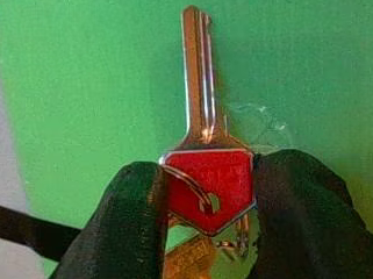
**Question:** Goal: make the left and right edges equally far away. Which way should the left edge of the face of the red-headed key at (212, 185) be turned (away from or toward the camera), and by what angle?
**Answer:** 0 degrees

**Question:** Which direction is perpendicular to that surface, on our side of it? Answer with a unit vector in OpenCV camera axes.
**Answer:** (-0.06, 0.04, -1.00)

